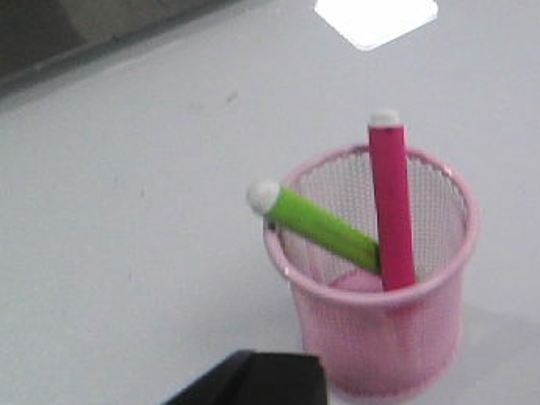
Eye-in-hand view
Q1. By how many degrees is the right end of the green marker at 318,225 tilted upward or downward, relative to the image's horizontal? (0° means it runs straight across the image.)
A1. down by 30°

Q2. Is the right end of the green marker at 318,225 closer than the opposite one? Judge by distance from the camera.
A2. no

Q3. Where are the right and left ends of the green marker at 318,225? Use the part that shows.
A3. 384,263 and 249,186

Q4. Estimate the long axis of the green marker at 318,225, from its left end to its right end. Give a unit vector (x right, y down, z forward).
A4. [0.66, 0.39, 0.64]

